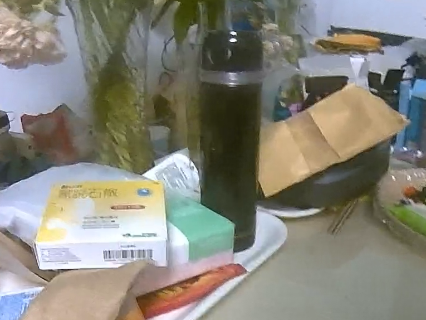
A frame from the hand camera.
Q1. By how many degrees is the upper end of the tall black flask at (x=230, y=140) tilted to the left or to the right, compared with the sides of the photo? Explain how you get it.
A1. Ends: upper (x=227, y=30); lower (x=233, y=251)
Result: 2 degrees to the left

